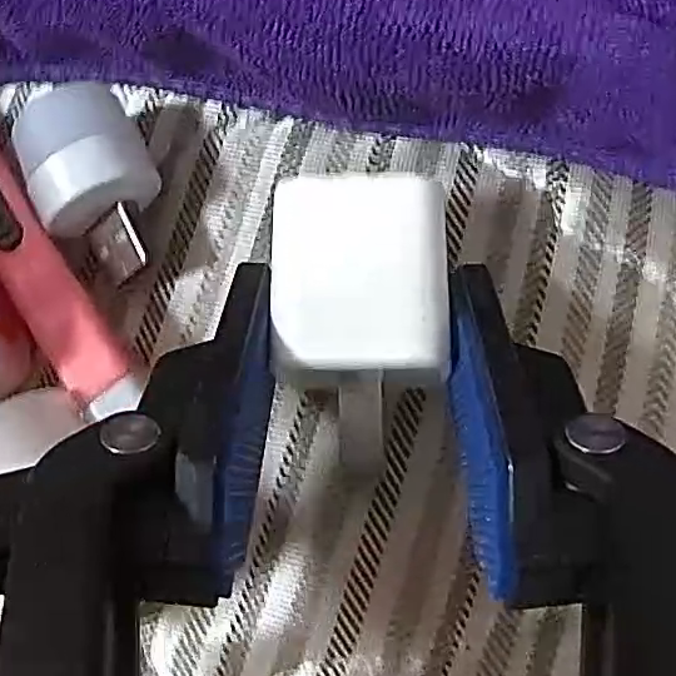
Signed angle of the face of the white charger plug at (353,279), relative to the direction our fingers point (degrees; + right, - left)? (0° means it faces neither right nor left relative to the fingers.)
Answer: -6
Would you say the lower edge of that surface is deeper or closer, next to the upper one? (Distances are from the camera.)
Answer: Closer
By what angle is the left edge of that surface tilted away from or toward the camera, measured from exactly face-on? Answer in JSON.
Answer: {"direction": "away", "degrees": 5}
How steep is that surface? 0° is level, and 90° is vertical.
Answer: 2 degrees
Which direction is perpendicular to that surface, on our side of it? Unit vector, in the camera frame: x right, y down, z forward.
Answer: x=-0.10, y=-0.16, z=-0.98
